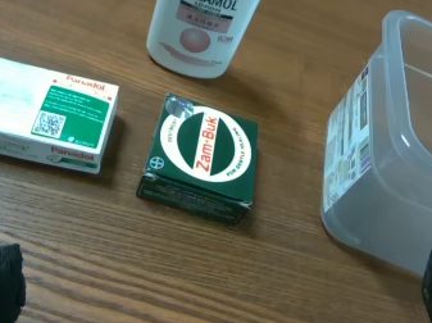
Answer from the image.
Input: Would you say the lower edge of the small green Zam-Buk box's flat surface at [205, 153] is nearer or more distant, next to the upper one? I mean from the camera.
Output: nearer
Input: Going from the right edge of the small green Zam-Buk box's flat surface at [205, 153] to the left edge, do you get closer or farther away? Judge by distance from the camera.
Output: closer
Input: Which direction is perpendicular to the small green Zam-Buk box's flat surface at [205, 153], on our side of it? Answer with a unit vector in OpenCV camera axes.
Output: x=0.31, y=-0.55, z=-0.77
